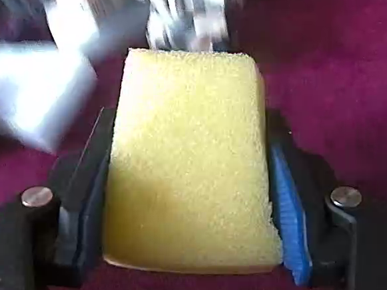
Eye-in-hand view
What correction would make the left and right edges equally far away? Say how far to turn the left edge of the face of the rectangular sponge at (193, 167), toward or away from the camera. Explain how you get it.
Normal (right, down, forward): (-0.01, -0.35, -0.94)
Result: 0°
